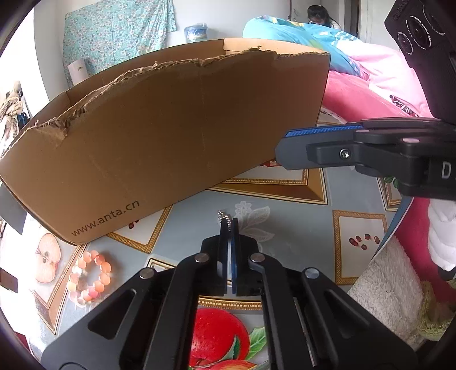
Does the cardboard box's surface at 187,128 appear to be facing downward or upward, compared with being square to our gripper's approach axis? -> Downward
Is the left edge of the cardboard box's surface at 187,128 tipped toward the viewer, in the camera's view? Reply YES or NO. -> YES
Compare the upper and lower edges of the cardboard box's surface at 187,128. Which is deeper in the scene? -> The lower edge
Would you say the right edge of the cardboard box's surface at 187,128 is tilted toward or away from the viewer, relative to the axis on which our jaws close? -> Away from the viewer
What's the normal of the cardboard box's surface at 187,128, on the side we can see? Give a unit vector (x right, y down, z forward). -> x=0.49, y=0.67, z=-0.55
